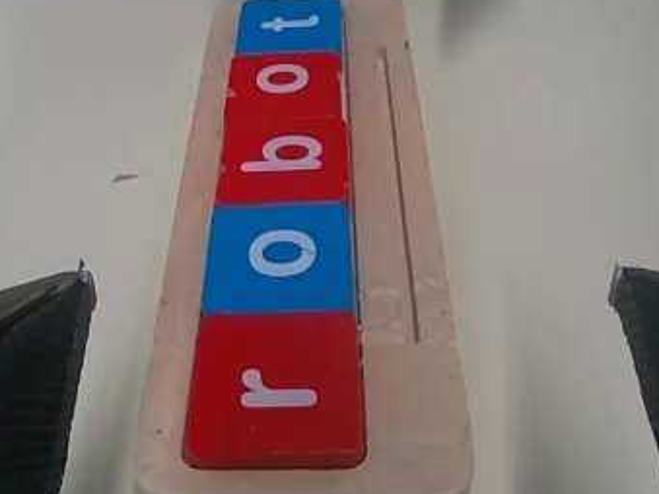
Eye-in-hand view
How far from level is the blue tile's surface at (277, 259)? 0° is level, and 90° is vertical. 2°
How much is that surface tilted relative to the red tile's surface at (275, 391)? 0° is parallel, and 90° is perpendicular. 5°
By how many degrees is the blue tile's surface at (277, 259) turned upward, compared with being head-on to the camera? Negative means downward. 43
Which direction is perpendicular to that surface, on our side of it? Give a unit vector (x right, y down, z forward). [-0.02, -0.70, -0.72]
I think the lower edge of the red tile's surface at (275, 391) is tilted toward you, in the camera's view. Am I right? Yes
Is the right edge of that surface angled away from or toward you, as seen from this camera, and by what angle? Toward by 5°
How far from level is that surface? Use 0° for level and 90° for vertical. 2°
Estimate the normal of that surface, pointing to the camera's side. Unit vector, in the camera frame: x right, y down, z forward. [-0.01, -0.64, -0.77]
